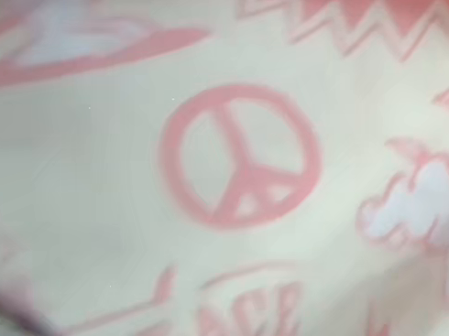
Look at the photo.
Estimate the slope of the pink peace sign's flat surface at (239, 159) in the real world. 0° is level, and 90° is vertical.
16 deg
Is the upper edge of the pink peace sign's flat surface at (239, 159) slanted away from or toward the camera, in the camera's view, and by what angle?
toward by 28 deg
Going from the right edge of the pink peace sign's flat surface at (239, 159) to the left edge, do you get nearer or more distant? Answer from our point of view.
more distant
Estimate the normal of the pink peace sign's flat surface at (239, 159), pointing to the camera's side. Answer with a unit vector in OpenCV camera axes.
[-0.45, 0.43, -0.78]
